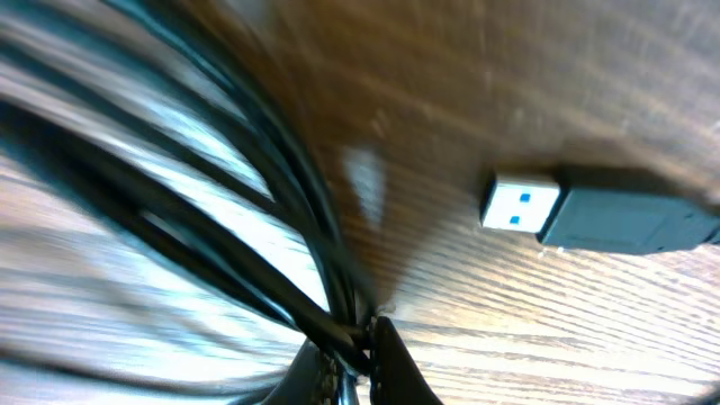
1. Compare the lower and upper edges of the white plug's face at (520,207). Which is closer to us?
upper
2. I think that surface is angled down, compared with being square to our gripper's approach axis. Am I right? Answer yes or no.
yes
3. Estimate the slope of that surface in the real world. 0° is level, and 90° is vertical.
4 degrees
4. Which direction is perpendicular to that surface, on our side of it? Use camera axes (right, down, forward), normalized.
(-0.08, 0.66, -0.75)
